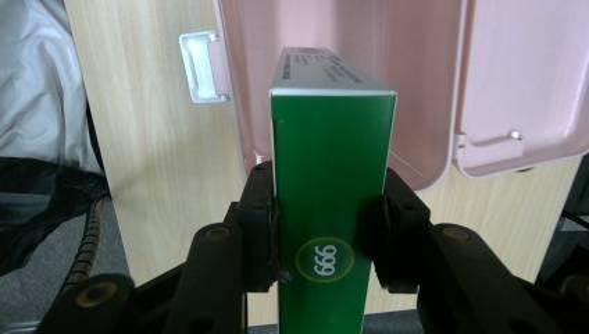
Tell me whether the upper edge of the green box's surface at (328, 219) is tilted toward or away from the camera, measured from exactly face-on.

toward

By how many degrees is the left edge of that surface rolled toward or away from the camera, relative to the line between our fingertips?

1 deg toward

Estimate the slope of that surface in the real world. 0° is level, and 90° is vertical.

6 deg

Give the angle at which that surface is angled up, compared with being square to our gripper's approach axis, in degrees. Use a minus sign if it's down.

-3

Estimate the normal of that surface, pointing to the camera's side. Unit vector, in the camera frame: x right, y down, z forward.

x=0.02, y=0.35, z=-0.94

